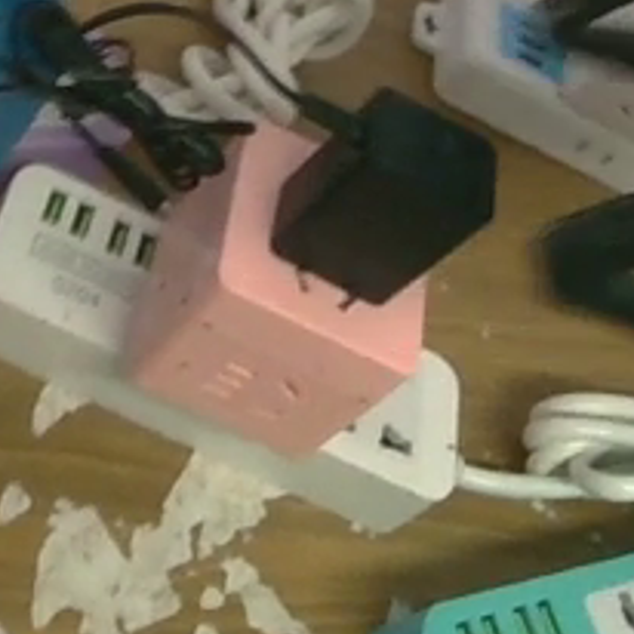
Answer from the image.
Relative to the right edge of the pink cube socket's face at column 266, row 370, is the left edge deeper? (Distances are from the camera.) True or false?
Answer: true
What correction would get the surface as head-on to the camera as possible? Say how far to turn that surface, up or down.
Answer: turn it 58 degrees up
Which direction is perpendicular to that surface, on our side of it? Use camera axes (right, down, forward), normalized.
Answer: x=-0.12, y=0.81, z=-0.57
